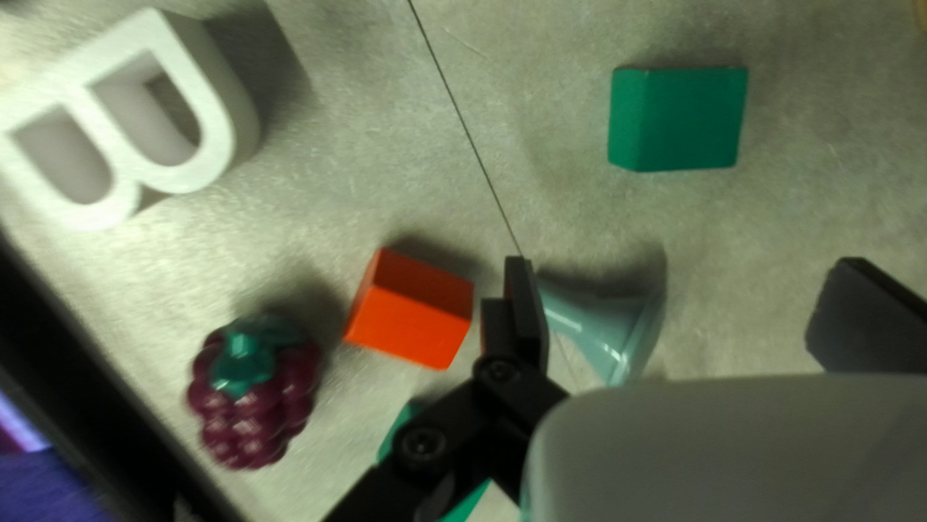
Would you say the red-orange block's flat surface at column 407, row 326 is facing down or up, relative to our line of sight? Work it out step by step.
Normal (right, down, forward): [0.11, 0.36, -0.92]
Result: down
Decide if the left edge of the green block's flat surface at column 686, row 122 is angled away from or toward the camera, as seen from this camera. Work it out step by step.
Normal (right, down, forward): [0.13, 0.30, -0.95]
Result: toward the camera
